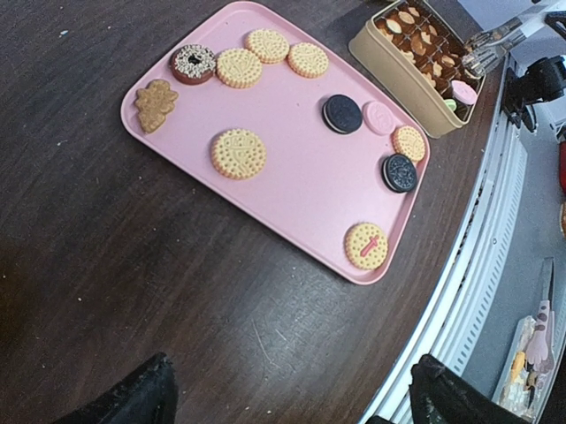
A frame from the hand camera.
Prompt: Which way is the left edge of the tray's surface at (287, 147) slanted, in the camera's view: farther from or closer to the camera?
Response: closer

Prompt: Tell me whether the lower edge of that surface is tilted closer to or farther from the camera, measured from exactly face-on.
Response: closer

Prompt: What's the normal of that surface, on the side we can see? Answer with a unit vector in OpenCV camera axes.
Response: (0.34, -0.17, -0.93)

